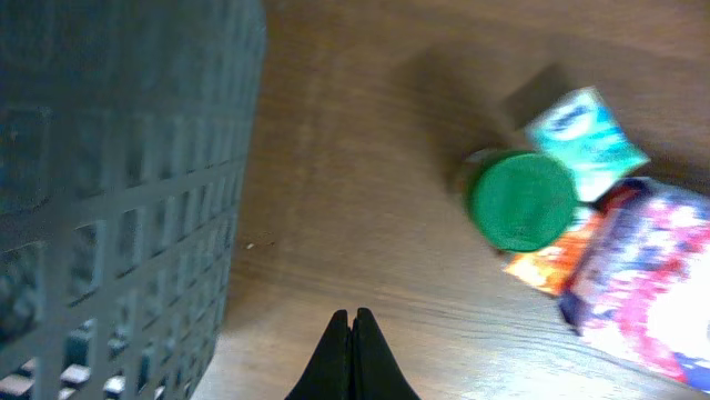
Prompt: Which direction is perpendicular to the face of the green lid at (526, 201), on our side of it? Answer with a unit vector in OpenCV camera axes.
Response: (-0.11, 0.20, -0.97)

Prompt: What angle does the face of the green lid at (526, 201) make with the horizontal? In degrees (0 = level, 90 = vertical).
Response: 2°

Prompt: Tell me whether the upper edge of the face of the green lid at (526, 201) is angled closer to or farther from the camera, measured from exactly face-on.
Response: closer

